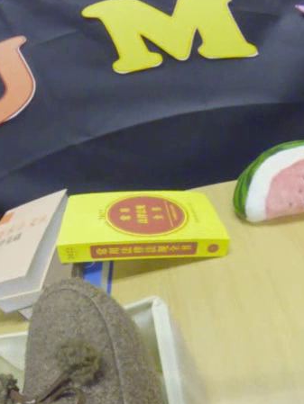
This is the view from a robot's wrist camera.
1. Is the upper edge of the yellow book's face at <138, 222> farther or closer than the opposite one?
farther
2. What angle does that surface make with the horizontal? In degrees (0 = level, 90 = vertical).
19 degrees
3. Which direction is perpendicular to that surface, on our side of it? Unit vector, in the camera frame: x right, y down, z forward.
[0.05, -0.87, -0.50]
